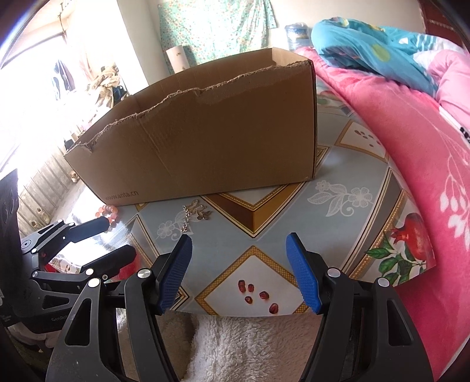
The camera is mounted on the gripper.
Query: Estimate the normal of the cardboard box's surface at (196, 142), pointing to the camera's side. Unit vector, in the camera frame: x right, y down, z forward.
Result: [-0.06, 0.76, -0.65]
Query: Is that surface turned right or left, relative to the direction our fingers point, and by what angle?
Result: 3 degrees left.
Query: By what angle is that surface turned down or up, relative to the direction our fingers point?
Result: 36 degrees down.
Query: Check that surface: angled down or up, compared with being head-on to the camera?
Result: Down.
